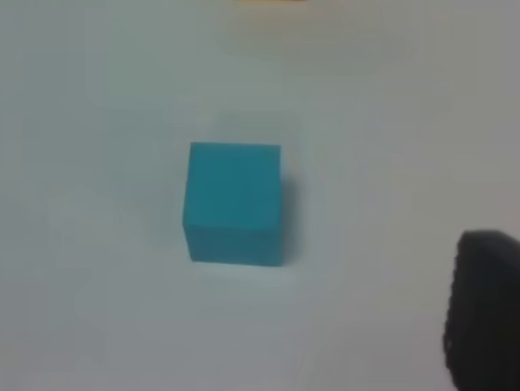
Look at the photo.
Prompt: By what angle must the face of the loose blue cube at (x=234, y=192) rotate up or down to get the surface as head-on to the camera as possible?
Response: turn it 29 deg down

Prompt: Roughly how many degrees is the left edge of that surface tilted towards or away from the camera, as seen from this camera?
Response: 4 deg away

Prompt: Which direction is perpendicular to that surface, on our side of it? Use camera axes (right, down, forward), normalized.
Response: [-0.03, -0.48, -0.88]

